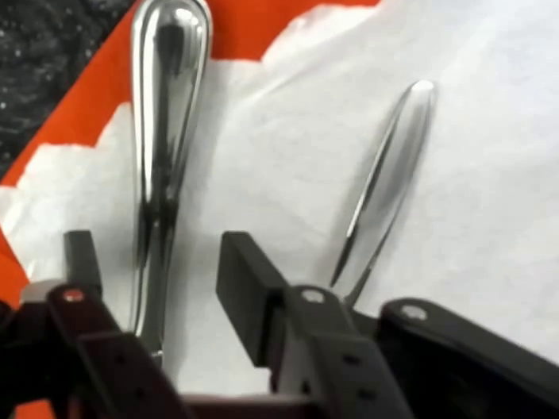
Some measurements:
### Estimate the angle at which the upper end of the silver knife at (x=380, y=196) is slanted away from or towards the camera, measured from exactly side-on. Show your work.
Ends: upper (x=425, y=80); lower (x=339, y=304)
Axis, lower to upper (right, down, forward): (0.29, -0.93, -0.21)
Result: Towards by 9 degrees.

